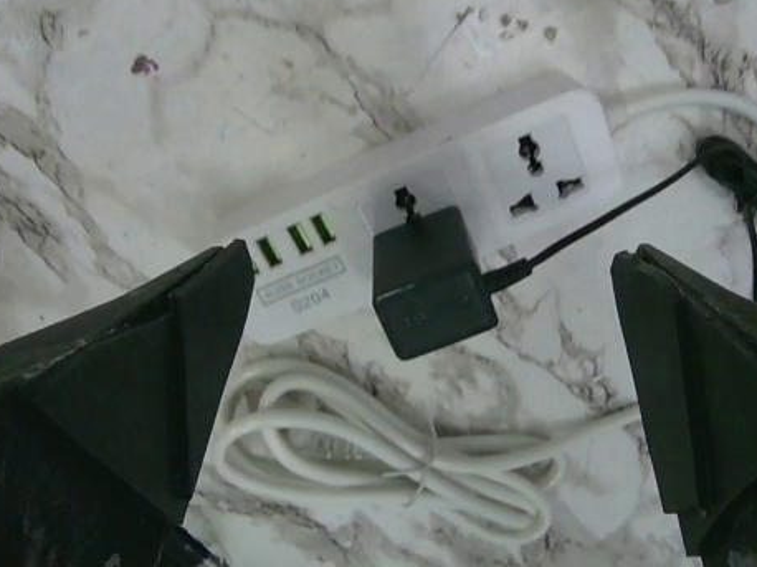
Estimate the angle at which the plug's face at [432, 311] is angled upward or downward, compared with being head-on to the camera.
25° downward

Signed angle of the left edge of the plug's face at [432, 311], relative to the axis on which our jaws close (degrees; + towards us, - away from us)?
5

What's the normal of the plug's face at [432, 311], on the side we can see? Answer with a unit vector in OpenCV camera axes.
(-0.03, 0.38, -0.92)

